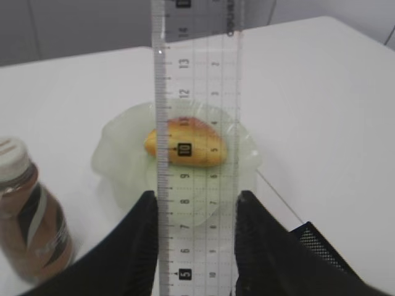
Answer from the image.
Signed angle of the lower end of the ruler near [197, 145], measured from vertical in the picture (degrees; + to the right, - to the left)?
0
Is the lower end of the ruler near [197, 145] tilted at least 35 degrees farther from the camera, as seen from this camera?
no
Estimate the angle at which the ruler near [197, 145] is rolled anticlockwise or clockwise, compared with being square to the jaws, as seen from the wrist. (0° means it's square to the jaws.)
0 degrees
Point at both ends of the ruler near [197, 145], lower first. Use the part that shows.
[197, 295] and [196, 0]
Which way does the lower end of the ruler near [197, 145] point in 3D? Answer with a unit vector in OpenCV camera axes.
[0.00, 0.97, 0.25]
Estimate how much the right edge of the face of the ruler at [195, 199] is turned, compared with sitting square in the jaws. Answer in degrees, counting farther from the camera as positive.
-2
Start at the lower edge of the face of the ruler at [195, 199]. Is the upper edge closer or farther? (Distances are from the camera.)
closer
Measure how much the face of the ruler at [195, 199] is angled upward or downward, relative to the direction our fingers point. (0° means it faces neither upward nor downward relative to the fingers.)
14 degrees upward
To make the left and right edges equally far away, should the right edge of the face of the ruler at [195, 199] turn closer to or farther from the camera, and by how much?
turn it 1 degree farther from the camera
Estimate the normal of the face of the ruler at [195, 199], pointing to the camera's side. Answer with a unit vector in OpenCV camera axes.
[0.00, 0.22, -0.98]
